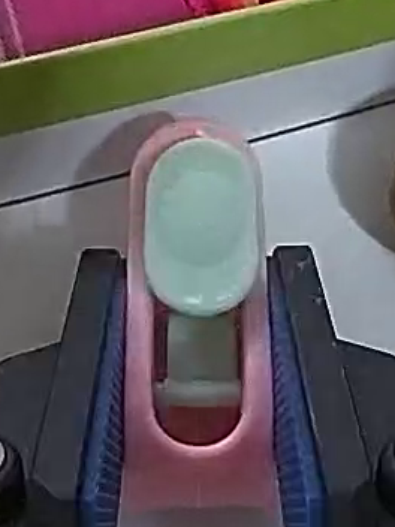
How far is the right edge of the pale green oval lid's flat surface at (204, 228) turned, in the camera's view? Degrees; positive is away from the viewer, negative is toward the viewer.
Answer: 5
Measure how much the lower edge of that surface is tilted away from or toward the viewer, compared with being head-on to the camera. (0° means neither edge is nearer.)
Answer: toward by 31°
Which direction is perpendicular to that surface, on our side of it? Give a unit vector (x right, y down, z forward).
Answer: x=0.06, y=-0.48, z=-0.88
